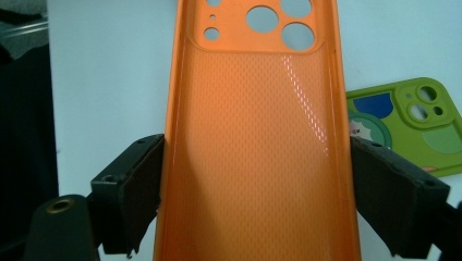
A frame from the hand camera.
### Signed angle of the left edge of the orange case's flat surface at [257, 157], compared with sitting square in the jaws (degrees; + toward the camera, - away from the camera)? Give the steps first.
Normal (right, down, forward): [-0.02, -0.21, -0.98]
Line between the fingertips: [1.00, 0.01, 0.01]
Result: -1

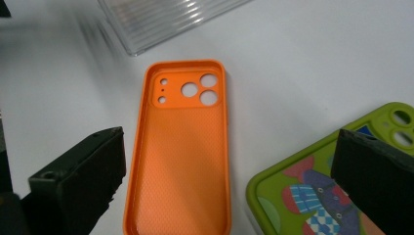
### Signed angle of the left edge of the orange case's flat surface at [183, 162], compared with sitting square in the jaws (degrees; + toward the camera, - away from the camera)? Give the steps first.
Normal (right, down, forward): [-0.10, -0.44, -0.89]
Line between the fingertips: [1.00, 0.01, 0.01]
Result: -6

